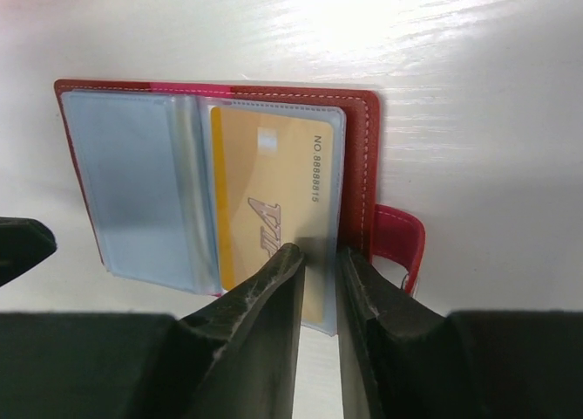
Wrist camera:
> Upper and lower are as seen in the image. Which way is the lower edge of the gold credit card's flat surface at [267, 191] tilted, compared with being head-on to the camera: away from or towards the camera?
Away
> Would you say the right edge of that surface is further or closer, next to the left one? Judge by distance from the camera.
Closer
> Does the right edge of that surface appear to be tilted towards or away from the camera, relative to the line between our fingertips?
Towards
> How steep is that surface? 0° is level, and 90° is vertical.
4°
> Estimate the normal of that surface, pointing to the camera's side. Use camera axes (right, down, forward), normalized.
[-0.50, 0.33, -0.80]
